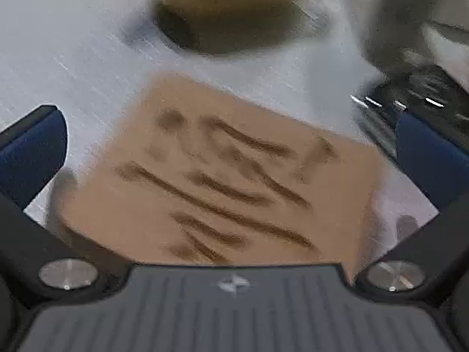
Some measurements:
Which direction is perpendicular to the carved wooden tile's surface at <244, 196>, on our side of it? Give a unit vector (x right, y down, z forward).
x=0.16, y=-0.56, z=-0.81
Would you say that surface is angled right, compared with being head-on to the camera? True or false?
True.
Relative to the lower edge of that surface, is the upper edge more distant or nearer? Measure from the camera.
More distant.
